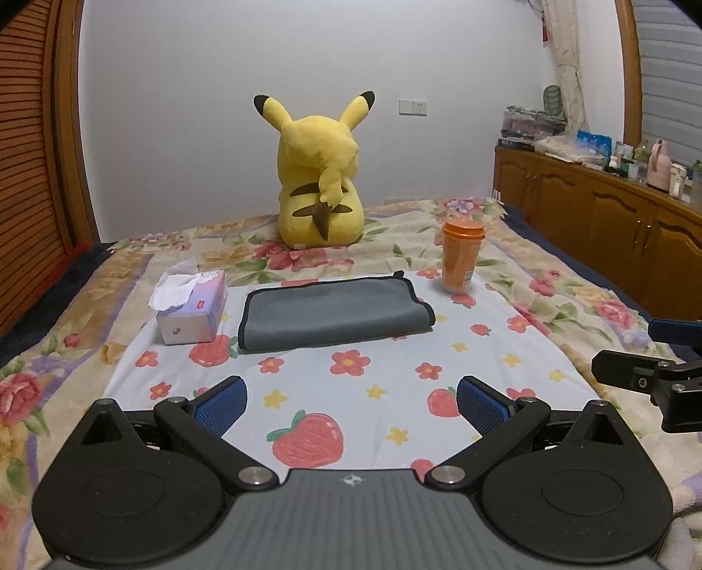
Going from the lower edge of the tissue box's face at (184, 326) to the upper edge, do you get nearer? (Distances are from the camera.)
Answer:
yes
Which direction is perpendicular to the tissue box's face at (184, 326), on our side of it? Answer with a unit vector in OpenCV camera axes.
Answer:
x=0.18, y=0.40, z=-0.90
